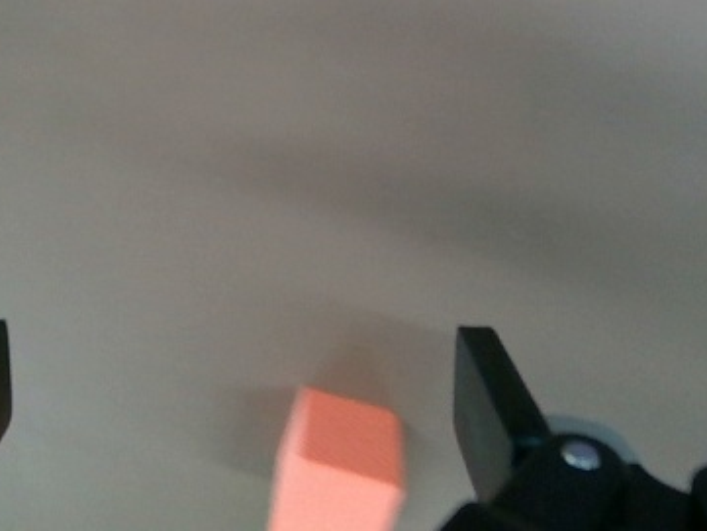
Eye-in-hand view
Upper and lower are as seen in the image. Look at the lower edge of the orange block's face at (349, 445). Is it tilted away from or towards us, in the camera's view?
Towards
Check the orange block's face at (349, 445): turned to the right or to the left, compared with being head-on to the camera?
Right
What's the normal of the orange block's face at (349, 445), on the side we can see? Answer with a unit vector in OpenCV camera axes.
x=0.31, y=-0.79, z=-0.53
